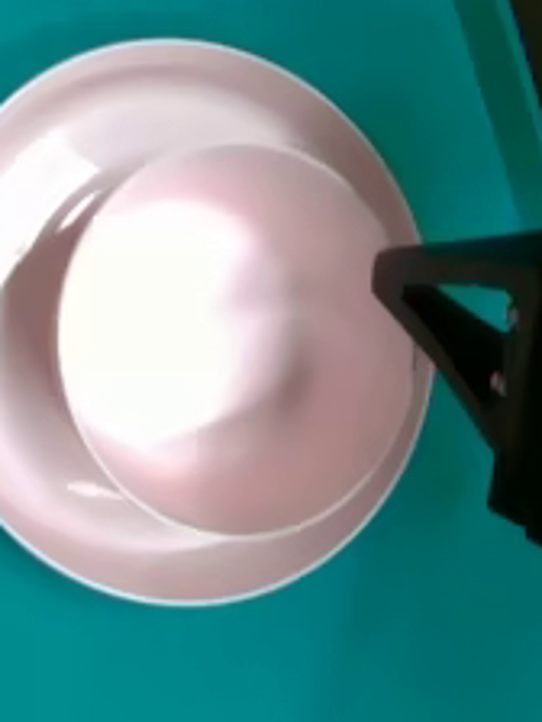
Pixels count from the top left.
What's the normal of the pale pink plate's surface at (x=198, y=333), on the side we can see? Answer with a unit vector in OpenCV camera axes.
[0.44, -0.07, -0.90]
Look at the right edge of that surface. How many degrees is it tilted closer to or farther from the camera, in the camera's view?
22° farther from the camera
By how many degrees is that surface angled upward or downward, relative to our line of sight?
6° upward
